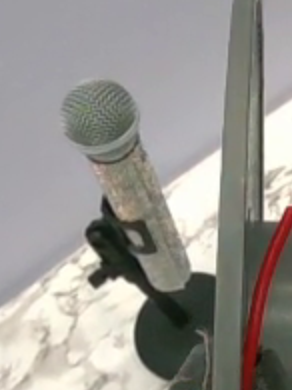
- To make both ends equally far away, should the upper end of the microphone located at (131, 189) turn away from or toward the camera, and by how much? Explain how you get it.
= Ends: upper (84, 82); lower (178, 291)
Axis, lower to upper (right, down, forward): (-0.25, -0.58, -0.77)
Result: turn it away from the camera by 51 degrees
